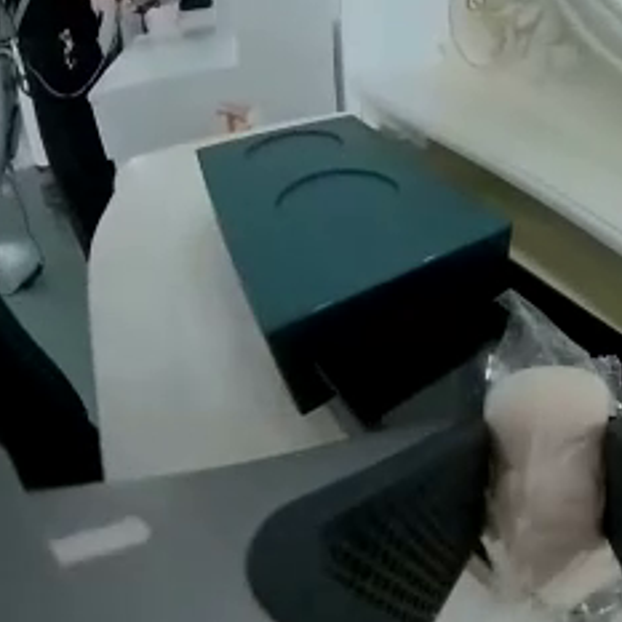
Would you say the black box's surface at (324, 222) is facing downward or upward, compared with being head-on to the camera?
up

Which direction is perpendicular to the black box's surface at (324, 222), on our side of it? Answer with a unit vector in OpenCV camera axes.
(-0.22, -0.69, -0.69)

